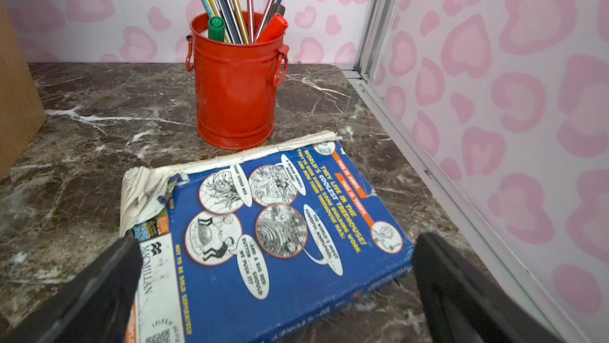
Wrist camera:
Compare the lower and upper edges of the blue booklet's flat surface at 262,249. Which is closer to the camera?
Lower.

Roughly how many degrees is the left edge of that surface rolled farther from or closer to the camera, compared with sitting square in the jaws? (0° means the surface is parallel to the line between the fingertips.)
Closer by 7°.

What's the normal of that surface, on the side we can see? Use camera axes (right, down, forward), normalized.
x=0.19, y=-0.64, z=-0.74

